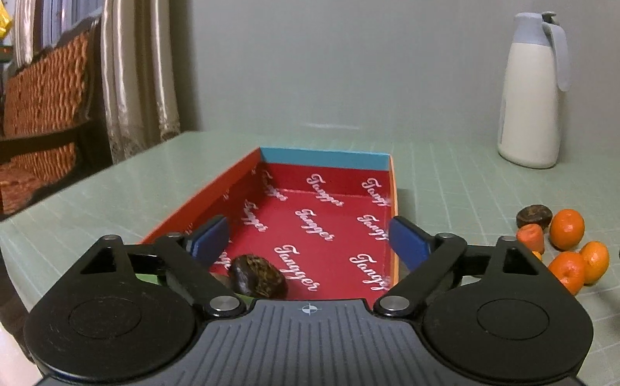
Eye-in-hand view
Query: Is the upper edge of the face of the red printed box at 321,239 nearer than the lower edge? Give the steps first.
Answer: Normal (right, down, forward): [-0.02, -0.89, -0.46]
Result: No
